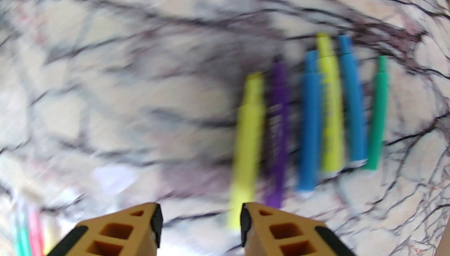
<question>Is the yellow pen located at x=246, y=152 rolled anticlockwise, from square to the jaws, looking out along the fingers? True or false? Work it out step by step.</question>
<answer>Ends: upper x=254, y=72; lower x=234, y=230
Axis, lower to upper (right, down, forward): (0.12, -0.99, 0.08)
Fingers: (-0.08, -0.63, 0.77)
Result: false</answer>
